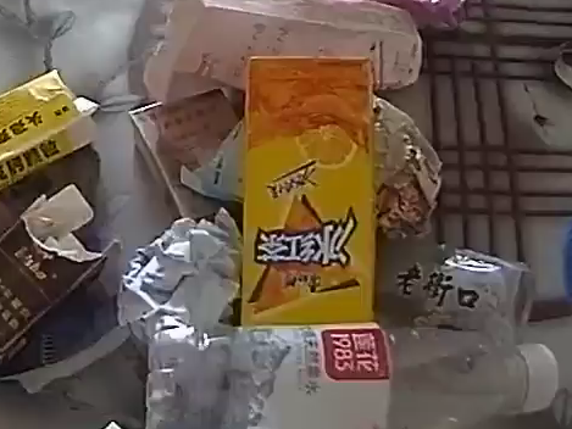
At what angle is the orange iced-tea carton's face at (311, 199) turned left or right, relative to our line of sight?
Left by 1 deg
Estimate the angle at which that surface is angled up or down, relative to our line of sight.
Up by 9 deg
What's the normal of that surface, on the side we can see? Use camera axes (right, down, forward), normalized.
(-0.05, -0.13, -0.99)
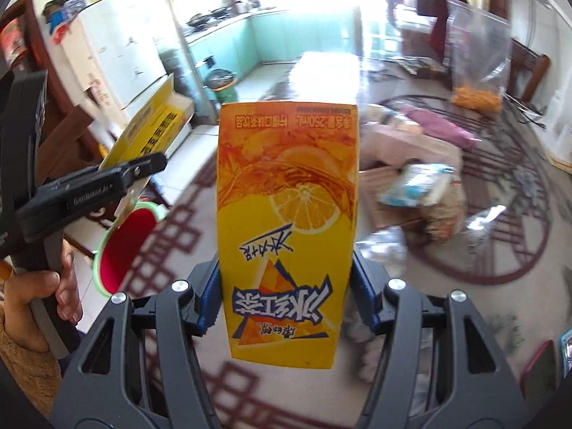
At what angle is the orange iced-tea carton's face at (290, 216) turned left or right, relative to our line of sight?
Left by 7 deg
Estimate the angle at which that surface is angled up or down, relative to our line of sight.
Down by 11 deg
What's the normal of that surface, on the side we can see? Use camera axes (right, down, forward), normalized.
(-0.13, 0.18, -0.97)
